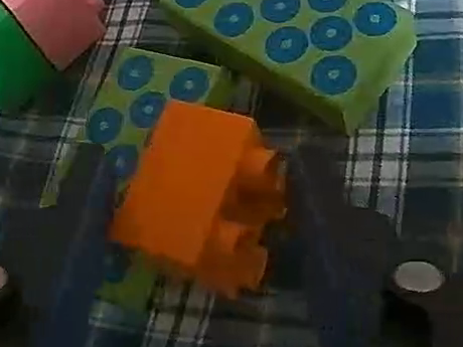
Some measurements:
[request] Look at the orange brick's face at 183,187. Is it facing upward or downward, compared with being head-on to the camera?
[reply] upward
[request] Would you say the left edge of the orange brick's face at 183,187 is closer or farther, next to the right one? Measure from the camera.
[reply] farther
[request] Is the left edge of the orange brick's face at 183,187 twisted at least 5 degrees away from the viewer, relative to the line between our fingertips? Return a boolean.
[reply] true
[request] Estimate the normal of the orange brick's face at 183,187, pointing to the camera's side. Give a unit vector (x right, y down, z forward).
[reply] x=-0.21, y=-0.32, z=-0.93
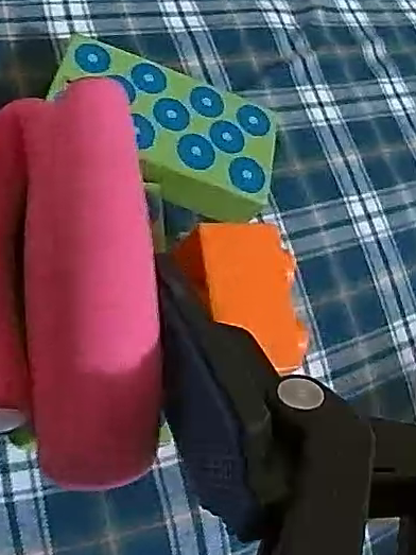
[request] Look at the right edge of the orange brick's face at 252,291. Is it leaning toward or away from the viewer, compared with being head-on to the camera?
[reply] away from the viewer
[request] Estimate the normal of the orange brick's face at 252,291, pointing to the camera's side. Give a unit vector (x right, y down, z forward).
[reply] x=0.48, y=-0.33, z=-0.81
